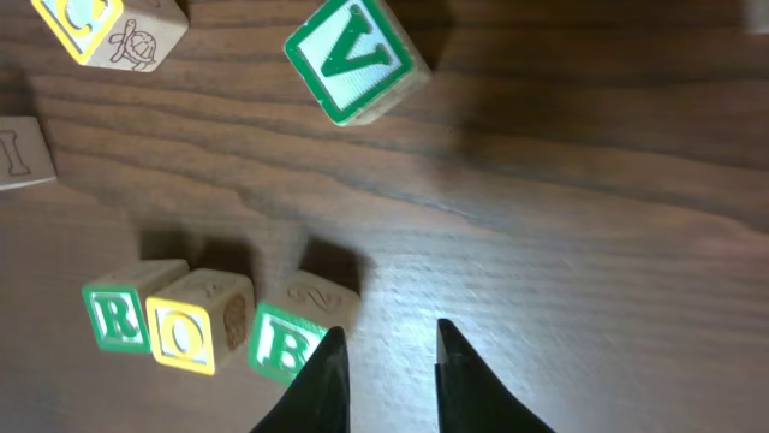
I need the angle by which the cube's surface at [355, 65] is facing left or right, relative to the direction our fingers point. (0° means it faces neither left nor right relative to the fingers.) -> 15 deg left.
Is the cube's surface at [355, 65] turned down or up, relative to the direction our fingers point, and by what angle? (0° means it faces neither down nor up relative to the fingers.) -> 10 deg up.
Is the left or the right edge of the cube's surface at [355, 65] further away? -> Left.
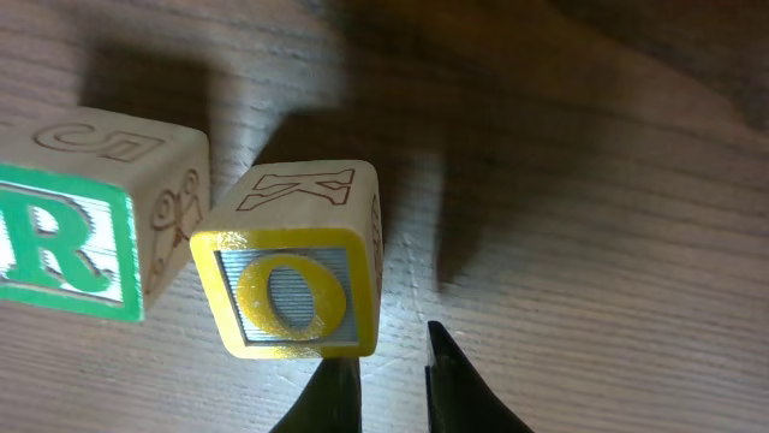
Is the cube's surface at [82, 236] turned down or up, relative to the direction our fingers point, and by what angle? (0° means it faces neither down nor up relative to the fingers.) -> 2 deg down.
